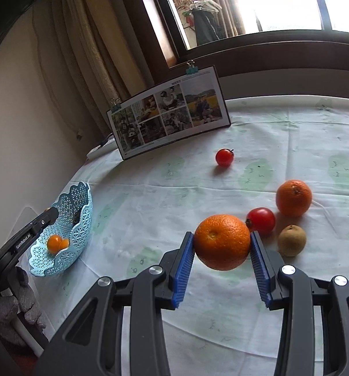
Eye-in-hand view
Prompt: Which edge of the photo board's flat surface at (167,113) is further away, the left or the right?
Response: left

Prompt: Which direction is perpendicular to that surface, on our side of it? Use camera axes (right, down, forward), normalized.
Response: [-0.28, 0.44, -0.85]

